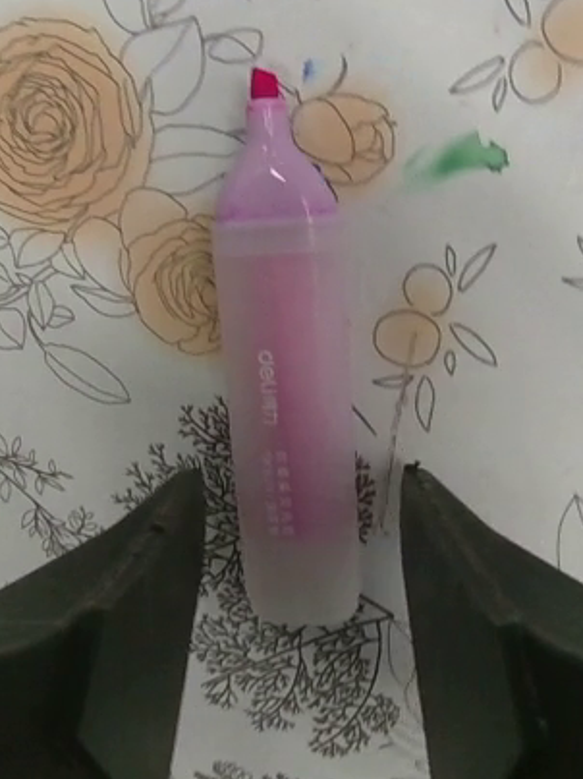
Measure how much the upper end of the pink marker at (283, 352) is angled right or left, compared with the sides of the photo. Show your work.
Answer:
Ends: upper (262, 70); lower (303, 626)
Result: left by 4°
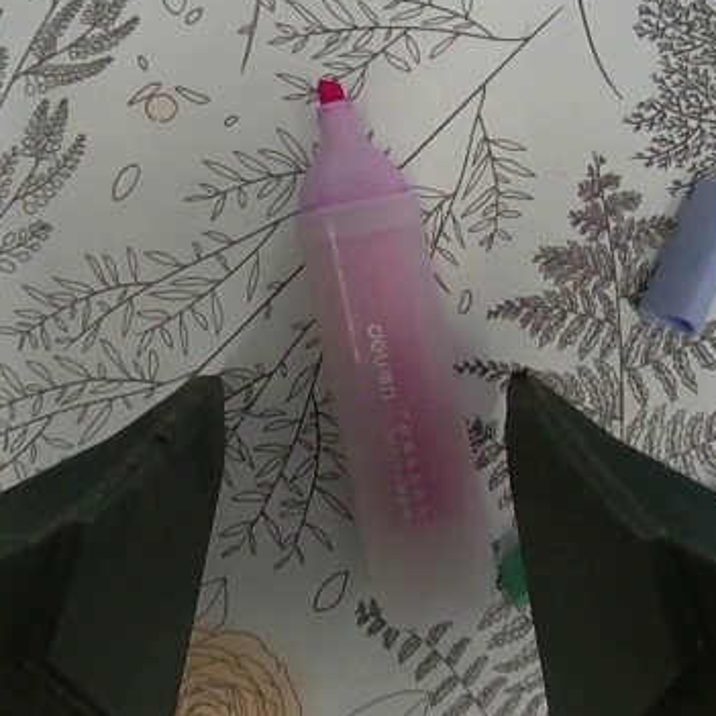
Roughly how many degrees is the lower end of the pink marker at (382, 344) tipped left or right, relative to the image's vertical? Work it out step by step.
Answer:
Ends: lower (444, 619); upper (323, 80)
Result: right by 13°
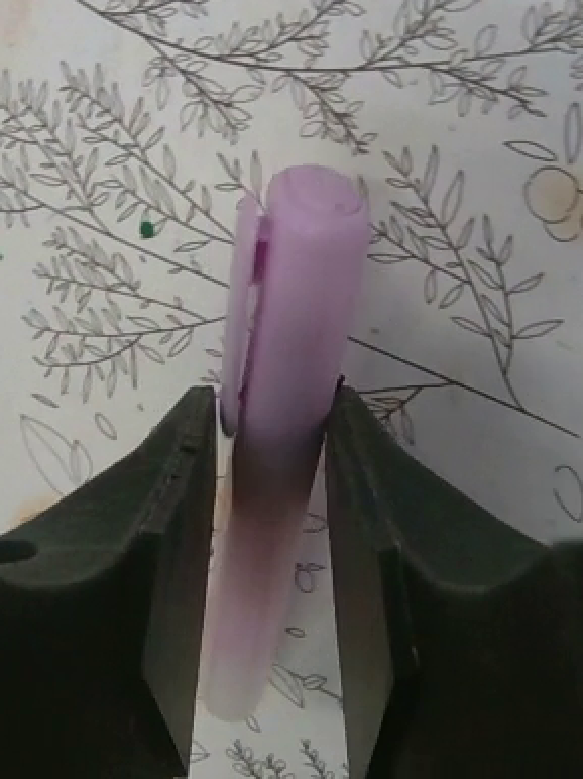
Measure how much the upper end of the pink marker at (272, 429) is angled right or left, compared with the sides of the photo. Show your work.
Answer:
Ends: upper (308, 165); lower (233, 720)
Result: right by 8°
